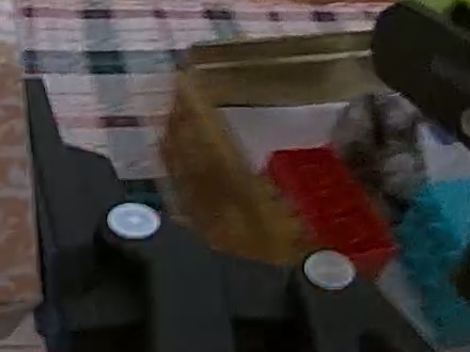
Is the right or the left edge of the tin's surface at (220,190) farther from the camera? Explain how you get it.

Normal (right, down, forward): (-0.89, 0.09, -0.45)
Result: the left edge

